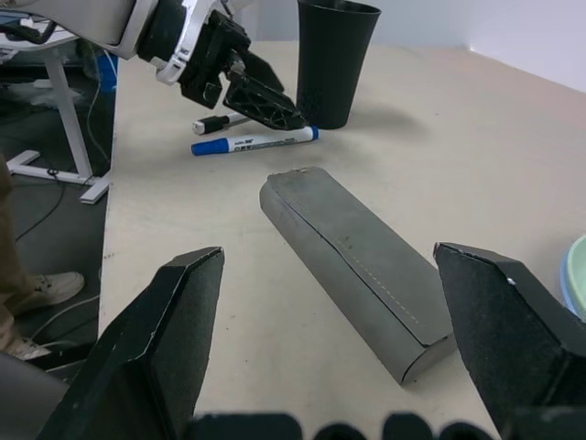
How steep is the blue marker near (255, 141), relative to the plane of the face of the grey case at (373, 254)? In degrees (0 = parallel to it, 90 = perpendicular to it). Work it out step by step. Ends: right (318, 133); left (191, 150)
Axis, left to right (right, down, forward): [0.84, -0.22, 0.49]
Other normal: [0.13, -0.81, -0.57]
Result: 0°.
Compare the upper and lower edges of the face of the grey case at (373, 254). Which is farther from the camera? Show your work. Normal (right, down, forward): [0.13, -0.81, -0.57]
Result: The upper edge.
